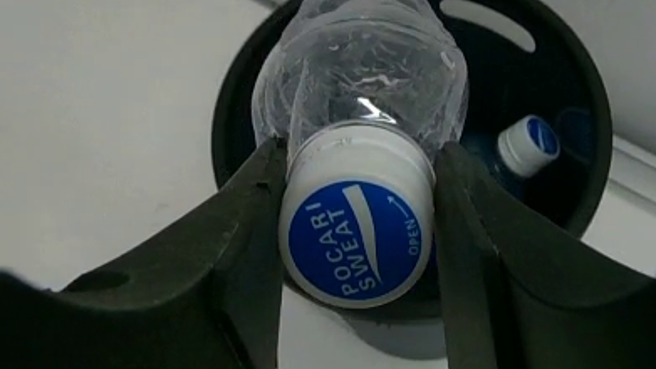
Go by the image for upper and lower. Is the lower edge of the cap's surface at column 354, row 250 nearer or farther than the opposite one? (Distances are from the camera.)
farther
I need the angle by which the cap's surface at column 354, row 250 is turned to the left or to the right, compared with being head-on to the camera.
1 deg left
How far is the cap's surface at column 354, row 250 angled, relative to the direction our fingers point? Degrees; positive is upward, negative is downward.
42
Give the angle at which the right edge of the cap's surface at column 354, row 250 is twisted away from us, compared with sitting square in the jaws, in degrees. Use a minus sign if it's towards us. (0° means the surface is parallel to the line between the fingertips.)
0
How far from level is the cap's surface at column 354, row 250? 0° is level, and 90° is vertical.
42 deg
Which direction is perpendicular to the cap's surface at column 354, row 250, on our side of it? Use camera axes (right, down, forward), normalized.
(-0.06, 0.31, -0.95)
